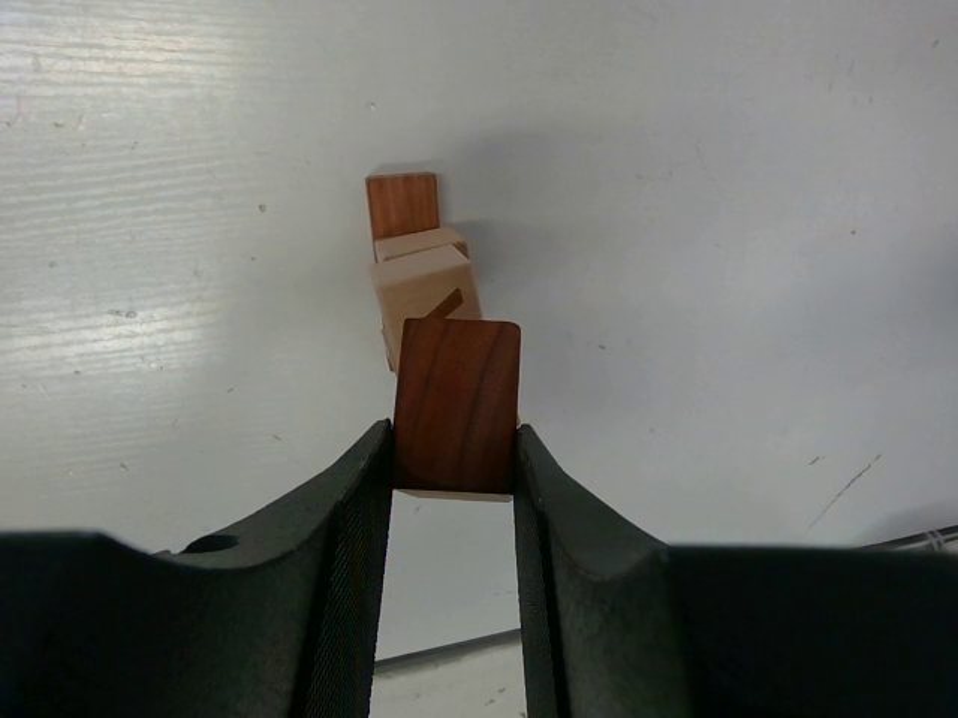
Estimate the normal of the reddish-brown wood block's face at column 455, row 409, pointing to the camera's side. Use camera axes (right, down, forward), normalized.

(0.09, -0.26, -0.96)

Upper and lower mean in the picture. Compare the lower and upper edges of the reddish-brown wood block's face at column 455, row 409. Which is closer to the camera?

lower

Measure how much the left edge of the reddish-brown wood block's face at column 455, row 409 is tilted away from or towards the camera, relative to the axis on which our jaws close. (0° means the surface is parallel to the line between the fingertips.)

towards by 5°

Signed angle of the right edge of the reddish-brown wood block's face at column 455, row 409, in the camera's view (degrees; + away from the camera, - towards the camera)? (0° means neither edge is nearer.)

3

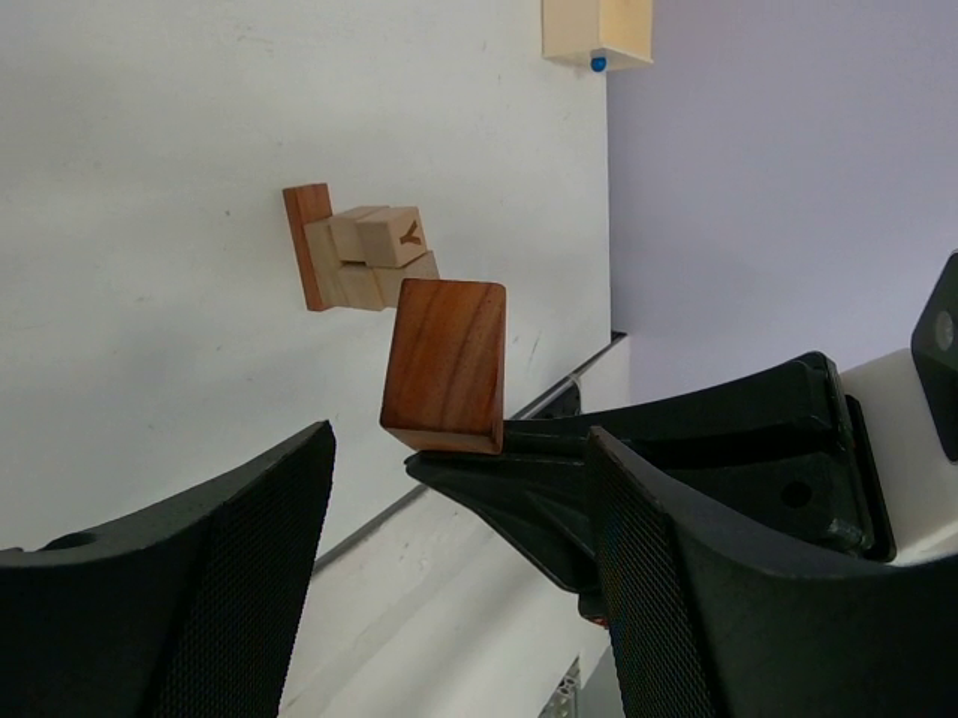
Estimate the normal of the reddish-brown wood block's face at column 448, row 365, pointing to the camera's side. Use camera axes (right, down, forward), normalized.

(-0.09, -0.21, -0.97)

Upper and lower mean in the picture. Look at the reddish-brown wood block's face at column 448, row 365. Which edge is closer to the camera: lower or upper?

lower

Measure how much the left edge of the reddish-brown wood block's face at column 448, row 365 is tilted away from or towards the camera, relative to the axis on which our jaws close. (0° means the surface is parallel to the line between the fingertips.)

away by 5°

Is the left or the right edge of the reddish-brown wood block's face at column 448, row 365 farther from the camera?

left

